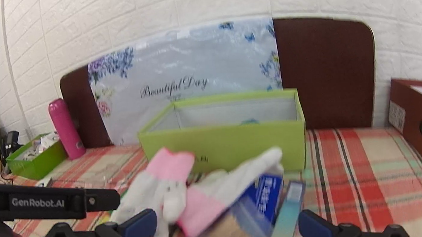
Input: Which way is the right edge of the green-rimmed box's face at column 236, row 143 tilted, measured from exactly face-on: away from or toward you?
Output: Toward.
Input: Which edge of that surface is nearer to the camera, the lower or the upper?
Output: Upper.
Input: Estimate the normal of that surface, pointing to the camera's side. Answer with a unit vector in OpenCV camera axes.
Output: [-0.26, 0.44, -0.86]
